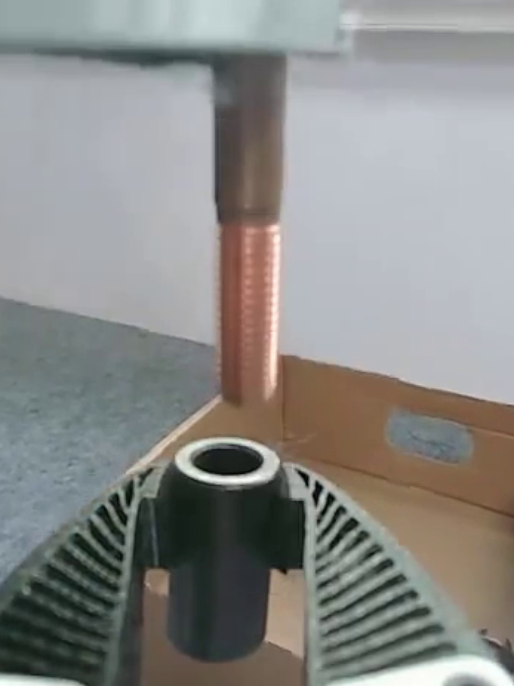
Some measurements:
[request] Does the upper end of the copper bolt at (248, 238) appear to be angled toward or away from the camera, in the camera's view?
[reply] toward the camera
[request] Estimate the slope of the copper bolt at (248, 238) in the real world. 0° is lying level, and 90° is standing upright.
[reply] 89°
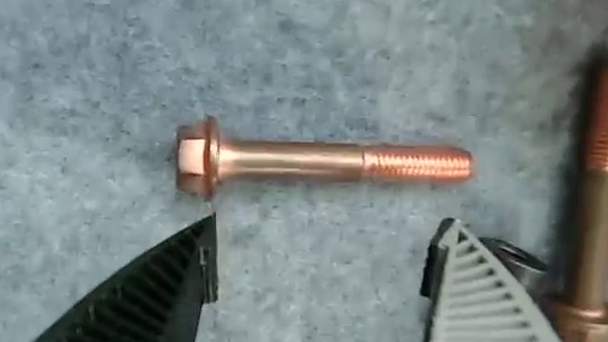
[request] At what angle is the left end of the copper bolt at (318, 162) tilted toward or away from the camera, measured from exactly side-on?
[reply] toward the camera by 14°
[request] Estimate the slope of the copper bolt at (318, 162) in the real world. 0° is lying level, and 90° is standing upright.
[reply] 2°
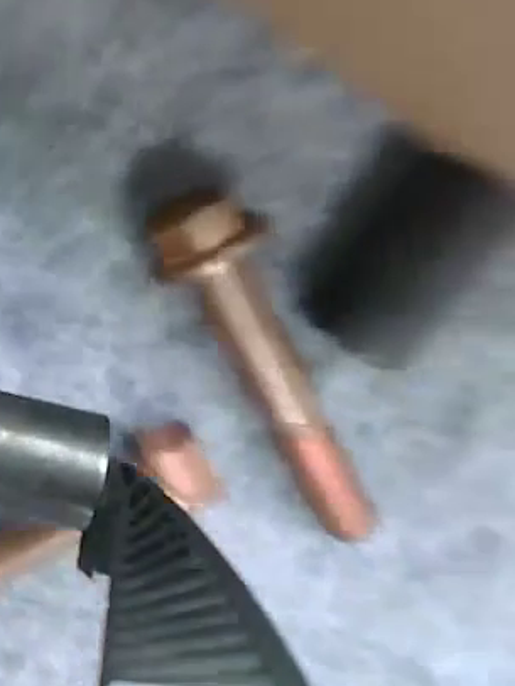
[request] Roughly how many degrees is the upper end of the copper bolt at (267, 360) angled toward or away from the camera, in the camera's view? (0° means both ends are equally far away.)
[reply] toward the camera by 25°
